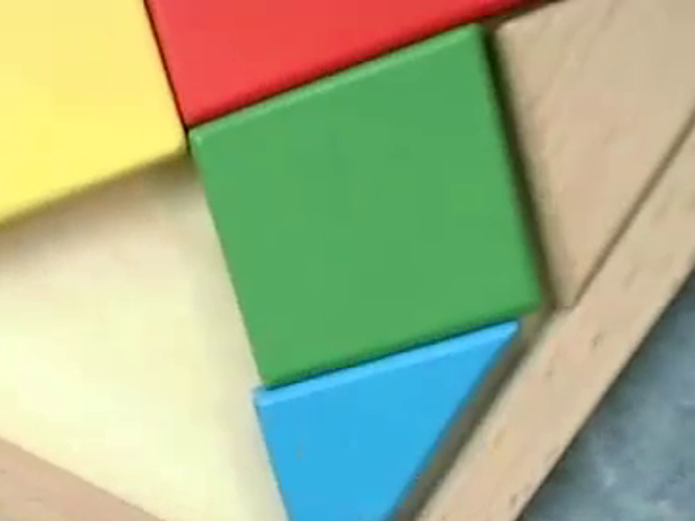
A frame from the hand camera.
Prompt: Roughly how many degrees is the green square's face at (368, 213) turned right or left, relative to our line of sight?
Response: 6 degrees right

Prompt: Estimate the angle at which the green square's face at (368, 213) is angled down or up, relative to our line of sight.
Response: 1 degree down

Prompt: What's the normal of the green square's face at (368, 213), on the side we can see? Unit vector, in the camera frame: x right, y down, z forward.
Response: [0.09, 0.06, -0.99]

